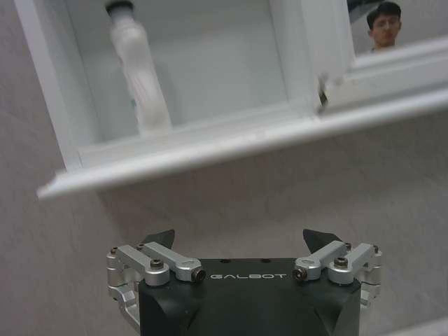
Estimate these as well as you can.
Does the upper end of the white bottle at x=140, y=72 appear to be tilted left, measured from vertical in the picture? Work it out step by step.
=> Ends: upper x=119, y=0; lower x=157, y=132
Result: yes
